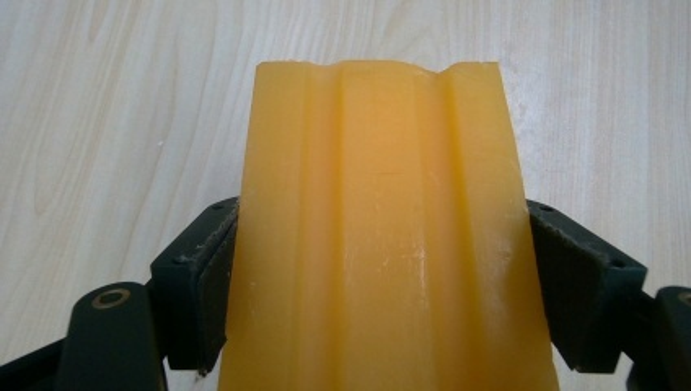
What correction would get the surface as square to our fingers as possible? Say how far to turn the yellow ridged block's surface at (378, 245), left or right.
0 degrees
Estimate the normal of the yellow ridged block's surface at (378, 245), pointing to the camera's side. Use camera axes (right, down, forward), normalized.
(0.00, -0.26, -0.97)
